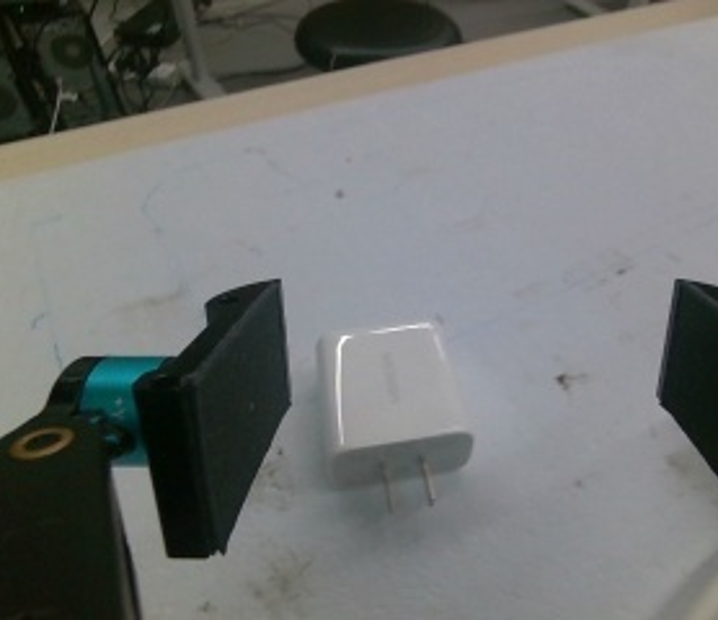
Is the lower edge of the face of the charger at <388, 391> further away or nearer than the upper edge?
Nearer.
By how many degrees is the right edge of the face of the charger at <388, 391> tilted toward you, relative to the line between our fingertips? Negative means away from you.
-4
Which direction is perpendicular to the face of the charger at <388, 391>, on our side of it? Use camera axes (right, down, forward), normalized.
[-0.01, -0.72, -0.69]
